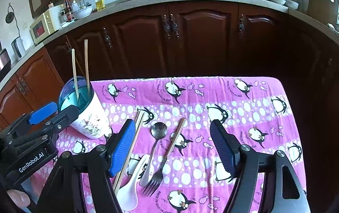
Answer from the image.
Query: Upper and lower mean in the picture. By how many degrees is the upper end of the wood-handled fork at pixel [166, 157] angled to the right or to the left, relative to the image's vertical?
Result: Right by 25 degrees.
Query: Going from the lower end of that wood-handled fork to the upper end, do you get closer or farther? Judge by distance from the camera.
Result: Farther.
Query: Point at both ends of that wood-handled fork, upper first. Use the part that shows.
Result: [184, 117] and [147, 195]
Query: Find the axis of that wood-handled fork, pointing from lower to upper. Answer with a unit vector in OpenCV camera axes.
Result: (0.39, -0.77, 0.50)
